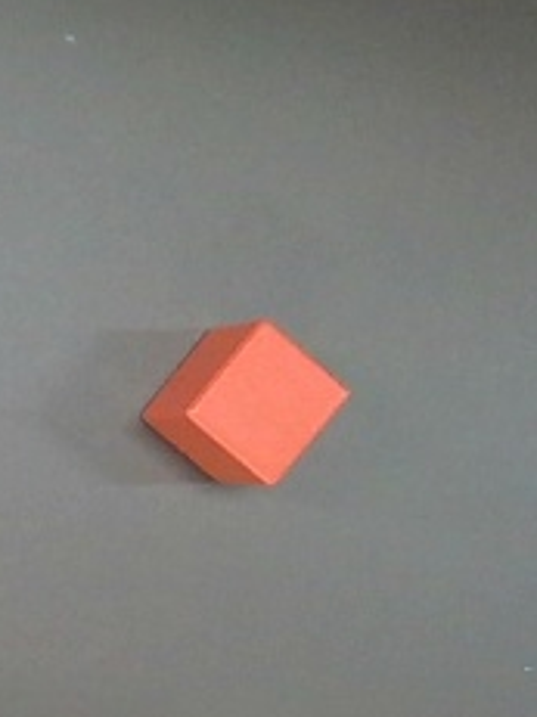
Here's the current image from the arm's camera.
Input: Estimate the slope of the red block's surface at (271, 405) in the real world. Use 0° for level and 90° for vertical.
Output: 2°
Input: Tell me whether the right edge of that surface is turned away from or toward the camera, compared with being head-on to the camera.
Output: away
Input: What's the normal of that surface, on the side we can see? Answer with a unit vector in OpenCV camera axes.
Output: [0.42, -0.05, -0.90]
